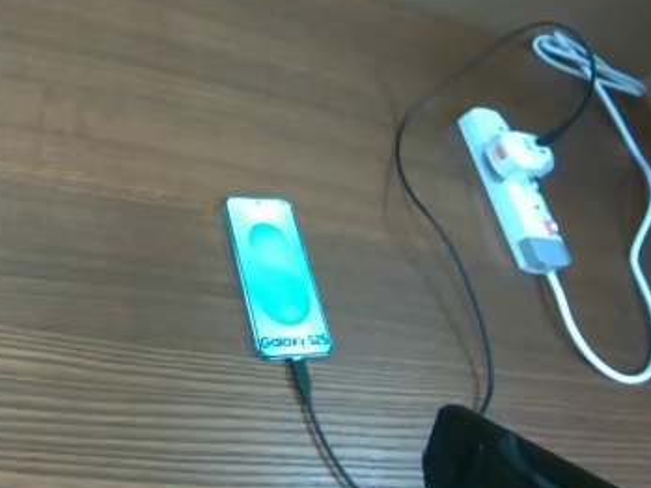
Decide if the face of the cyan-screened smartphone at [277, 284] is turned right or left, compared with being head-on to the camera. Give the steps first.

Normal (right, down, forward): [0.55, -0.43, -0.71]
Result: Right.

